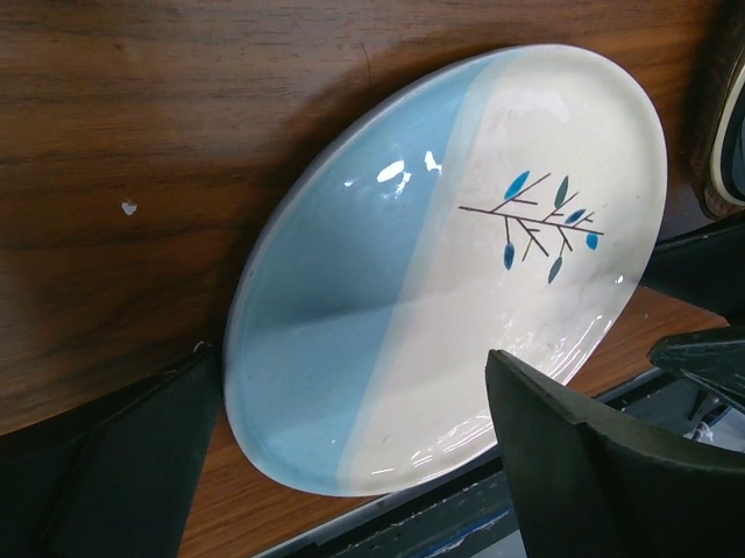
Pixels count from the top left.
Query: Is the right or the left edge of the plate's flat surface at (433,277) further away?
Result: right
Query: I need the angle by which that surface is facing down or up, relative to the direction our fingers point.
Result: up by 14°
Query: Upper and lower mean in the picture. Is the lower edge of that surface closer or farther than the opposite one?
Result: farther
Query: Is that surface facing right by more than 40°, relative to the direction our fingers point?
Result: no
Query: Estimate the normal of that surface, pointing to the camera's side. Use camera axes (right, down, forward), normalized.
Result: (0.45, 0.50, -0.74)
